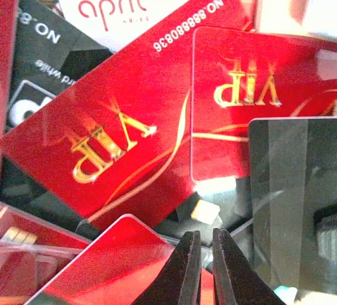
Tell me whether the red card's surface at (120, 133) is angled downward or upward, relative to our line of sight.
Down.
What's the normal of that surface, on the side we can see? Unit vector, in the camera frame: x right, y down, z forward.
x=0.21, y=0.23, z=-0.95
